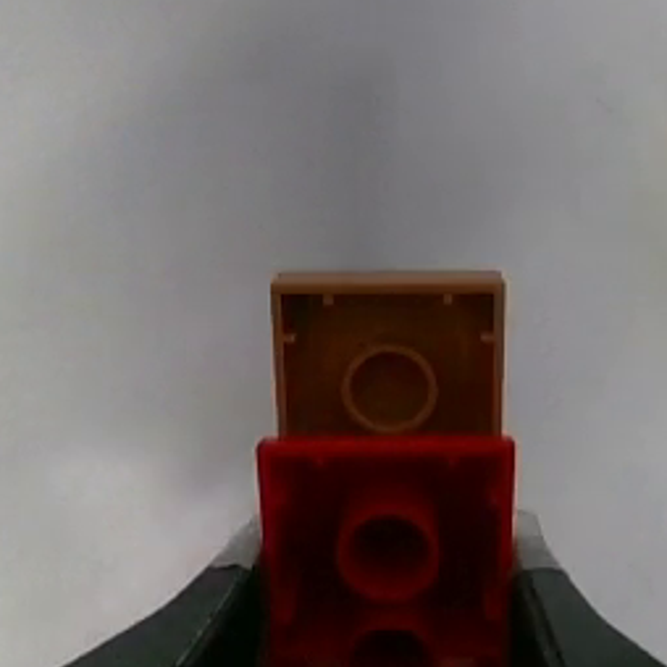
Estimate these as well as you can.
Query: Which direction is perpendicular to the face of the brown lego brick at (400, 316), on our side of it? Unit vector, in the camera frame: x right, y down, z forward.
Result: (-0.14, 0.02, -0.99)
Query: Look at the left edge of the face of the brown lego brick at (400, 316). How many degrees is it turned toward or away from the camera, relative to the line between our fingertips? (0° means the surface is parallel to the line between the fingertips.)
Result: 2° away
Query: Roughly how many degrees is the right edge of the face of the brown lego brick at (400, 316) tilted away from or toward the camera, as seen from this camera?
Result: 4° toward
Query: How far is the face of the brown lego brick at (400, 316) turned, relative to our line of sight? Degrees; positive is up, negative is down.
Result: 0
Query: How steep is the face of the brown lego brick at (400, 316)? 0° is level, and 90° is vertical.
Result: 27°
